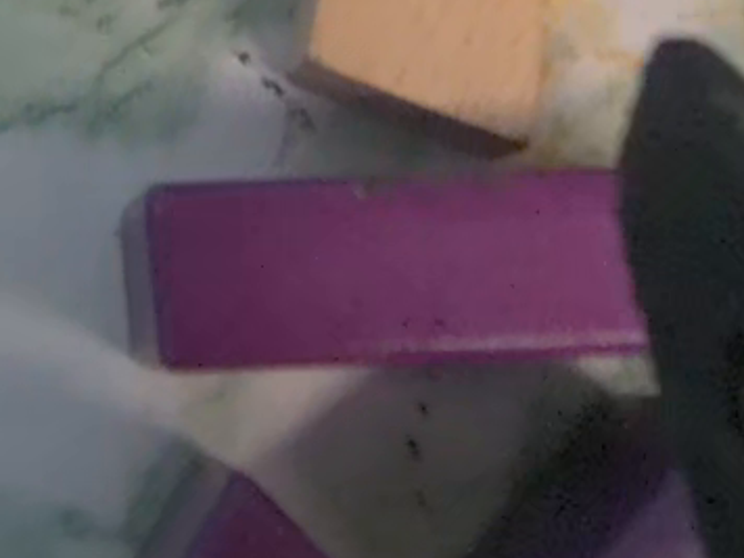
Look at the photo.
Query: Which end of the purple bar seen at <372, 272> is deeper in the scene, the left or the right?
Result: Right
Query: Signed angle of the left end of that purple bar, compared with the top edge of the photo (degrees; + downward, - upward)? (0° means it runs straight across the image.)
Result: 1
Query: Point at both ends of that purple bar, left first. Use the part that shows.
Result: <126, 276> and <638, 267>
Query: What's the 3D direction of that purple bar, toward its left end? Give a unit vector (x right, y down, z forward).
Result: x=-0.96, y=0.09, z=-0.25
